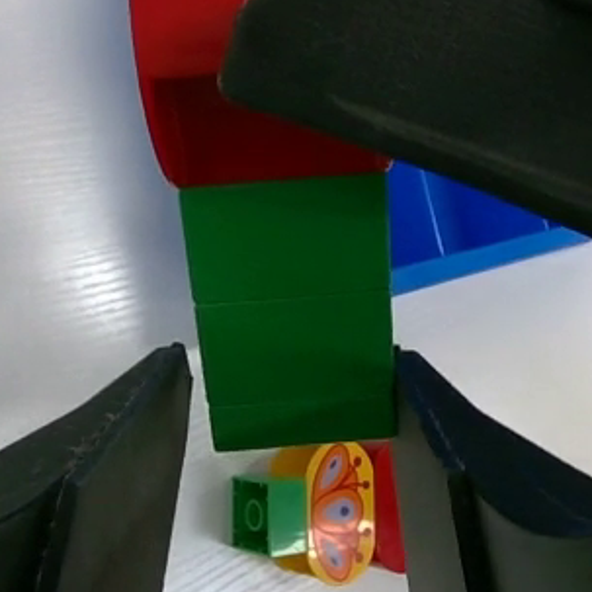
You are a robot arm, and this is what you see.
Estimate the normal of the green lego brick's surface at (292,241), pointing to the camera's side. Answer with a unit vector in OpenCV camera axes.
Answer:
[-0.03, 0.45, -0.89]
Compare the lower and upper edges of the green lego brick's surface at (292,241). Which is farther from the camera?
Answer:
Lower.
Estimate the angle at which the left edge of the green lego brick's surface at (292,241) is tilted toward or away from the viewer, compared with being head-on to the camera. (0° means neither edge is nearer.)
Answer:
2 degrees away.
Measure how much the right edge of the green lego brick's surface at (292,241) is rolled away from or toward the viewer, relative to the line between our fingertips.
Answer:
0 degrees.
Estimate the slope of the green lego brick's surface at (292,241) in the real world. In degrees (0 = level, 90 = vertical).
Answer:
49 degrees.
